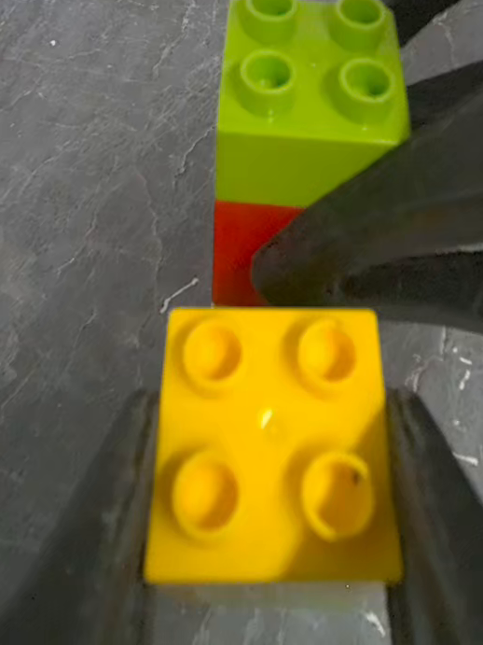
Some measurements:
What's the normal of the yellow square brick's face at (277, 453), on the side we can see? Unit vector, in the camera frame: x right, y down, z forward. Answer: (-0.02, -0.34, -0.94)
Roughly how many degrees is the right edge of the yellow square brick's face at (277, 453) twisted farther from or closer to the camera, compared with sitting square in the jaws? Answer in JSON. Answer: {"direction": "farther", "degrees": 2}
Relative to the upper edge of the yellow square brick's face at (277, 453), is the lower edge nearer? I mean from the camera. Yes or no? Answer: Yes.
